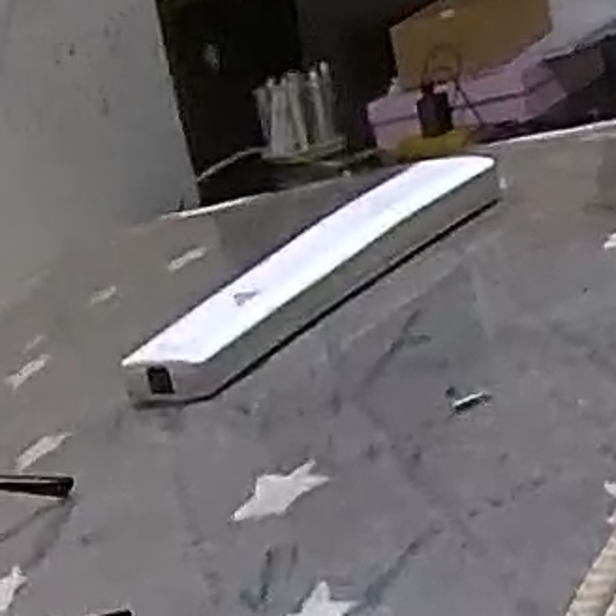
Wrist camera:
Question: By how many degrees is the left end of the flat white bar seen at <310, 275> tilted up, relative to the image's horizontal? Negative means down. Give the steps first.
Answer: Ends: left <134, 400>; right <495, 160>
Result: -34

